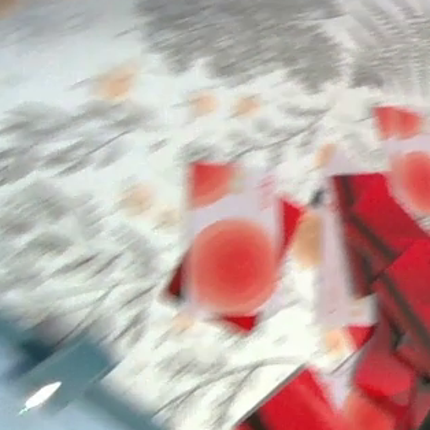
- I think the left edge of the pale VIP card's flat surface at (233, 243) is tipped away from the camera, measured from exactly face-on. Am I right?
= No
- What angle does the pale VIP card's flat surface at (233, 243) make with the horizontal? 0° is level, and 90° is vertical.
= 1 degree
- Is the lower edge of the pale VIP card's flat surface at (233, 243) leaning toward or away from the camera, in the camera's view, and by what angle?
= 12 degrees toward
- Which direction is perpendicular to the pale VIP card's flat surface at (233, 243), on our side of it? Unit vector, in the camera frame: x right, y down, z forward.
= [0.44, -0.21, -0.87]
